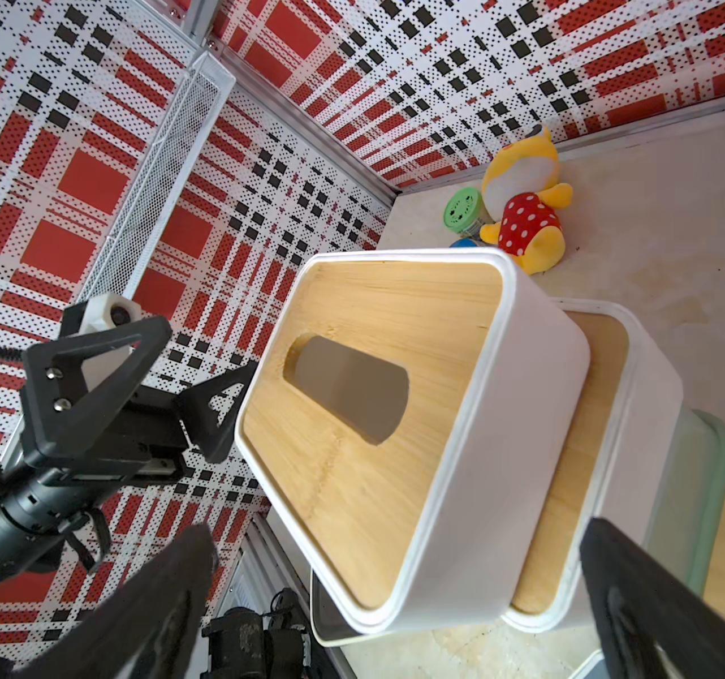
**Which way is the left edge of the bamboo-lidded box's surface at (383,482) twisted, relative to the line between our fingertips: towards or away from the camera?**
away

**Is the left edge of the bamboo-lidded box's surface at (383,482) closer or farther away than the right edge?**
farther away

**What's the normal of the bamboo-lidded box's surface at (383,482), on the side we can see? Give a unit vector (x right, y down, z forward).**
x=-0.74, y=-0.40, z=-0.54

